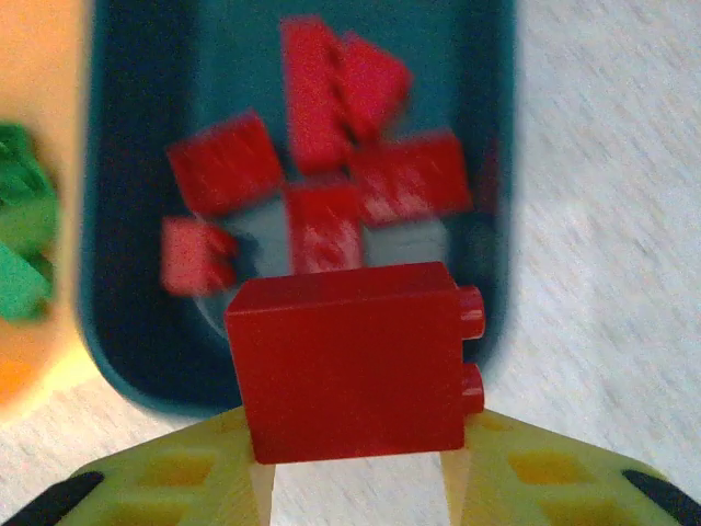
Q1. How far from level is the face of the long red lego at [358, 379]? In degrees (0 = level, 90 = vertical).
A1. 21 degrees

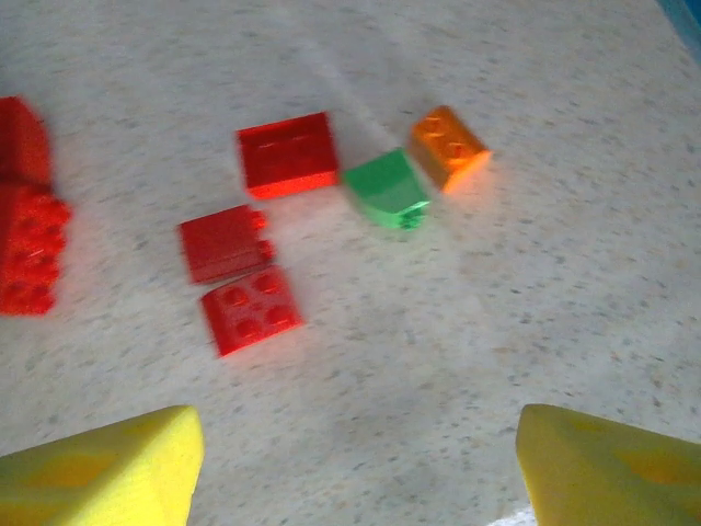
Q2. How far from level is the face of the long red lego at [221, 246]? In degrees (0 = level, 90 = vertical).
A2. 1 degree

